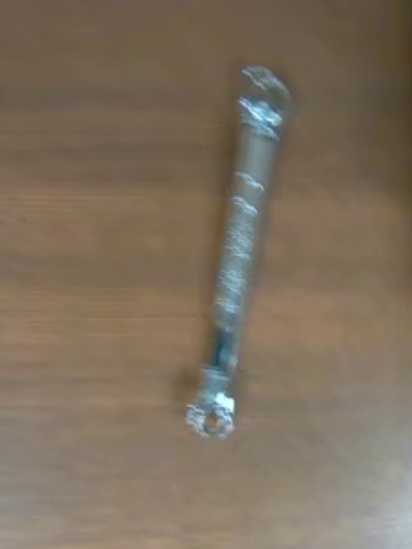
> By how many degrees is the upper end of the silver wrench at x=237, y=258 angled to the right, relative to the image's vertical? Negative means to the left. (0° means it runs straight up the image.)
9
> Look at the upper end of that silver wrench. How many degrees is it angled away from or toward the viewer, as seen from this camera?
7 deg away from the viewer.
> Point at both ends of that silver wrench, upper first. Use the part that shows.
x=267, y=68 and x=210, y=437
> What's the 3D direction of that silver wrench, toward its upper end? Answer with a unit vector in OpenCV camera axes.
x=0.16, y=-0.98, z=0.07
